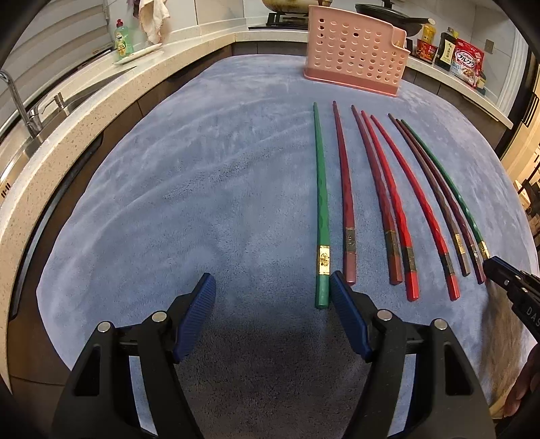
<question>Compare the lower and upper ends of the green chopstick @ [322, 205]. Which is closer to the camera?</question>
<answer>Lower</answer>
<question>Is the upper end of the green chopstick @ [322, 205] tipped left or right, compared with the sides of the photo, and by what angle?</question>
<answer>Left by 2 degrees</answer>
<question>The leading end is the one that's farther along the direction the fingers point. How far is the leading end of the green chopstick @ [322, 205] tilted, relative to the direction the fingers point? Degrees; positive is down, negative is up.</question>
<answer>-42</answer>
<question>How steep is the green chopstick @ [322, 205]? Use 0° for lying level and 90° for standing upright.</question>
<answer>0 degrees</answer>
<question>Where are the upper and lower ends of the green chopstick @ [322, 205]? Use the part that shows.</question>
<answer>[314, 102] and [322, 308]</answer>
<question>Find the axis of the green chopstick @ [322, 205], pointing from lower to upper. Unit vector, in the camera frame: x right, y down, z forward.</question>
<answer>[0.12, -0.84, 0.53]</answer>
